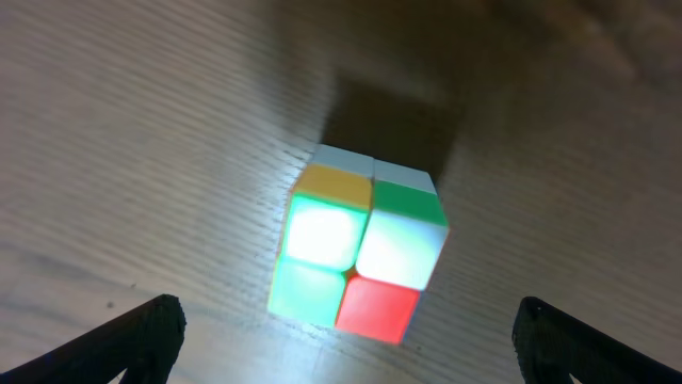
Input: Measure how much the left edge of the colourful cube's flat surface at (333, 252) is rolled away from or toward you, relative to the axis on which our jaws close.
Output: 3 degrees away
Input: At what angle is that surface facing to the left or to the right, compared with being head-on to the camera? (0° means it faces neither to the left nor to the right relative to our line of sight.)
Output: 5 degrees left
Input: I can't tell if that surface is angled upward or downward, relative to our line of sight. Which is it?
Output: down
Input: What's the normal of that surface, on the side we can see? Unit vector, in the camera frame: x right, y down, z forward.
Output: x=-0.06, y=0.41, z=-0.91
